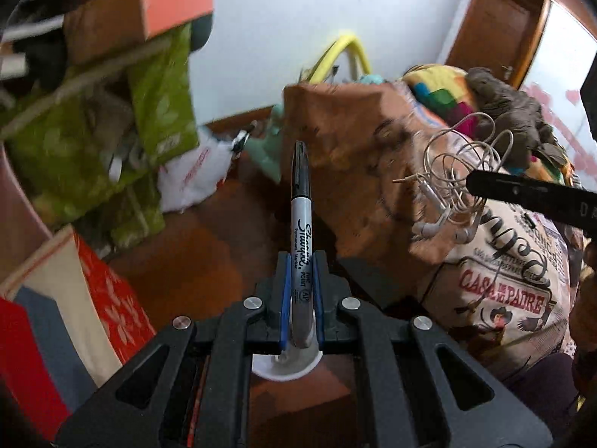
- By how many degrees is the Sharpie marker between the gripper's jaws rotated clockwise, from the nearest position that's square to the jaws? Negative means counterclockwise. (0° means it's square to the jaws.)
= -1
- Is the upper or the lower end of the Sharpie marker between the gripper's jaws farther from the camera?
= upper
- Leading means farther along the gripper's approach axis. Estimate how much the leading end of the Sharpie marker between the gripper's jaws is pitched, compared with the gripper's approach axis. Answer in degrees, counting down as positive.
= -46
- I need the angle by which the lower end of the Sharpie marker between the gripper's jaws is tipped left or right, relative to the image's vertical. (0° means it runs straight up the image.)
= 1 degree right
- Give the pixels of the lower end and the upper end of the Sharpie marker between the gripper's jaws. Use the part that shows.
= (302, 347) and (300, 141)
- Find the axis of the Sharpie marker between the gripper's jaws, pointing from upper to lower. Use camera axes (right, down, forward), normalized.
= [0.01, 0.92, -0.39]
